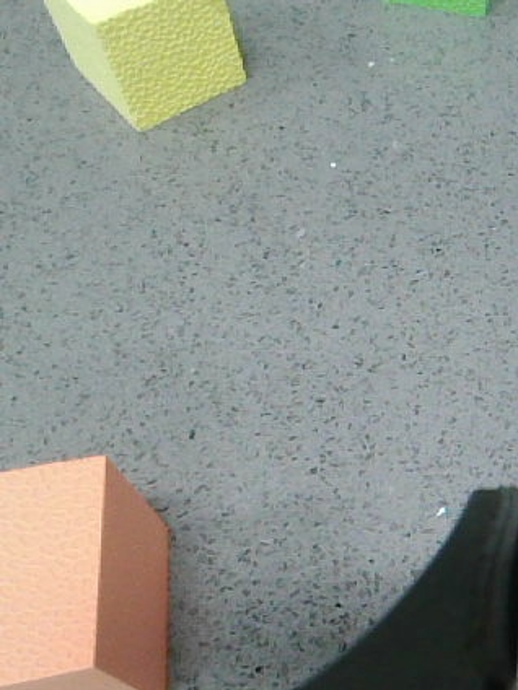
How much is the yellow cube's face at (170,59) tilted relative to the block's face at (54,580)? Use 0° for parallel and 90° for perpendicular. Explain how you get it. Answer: Normal (right, down, forward): x=0.54, y=0.65, z=-0.54
Other normal: x=-0.16, y=-0.55, z=-0.82
Result: 90°
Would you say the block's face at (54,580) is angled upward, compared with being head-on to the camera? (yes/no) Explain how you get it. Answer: Normal (right, down, forward): x=-0.16, y=-0.55, z=-0.82
Result: yes
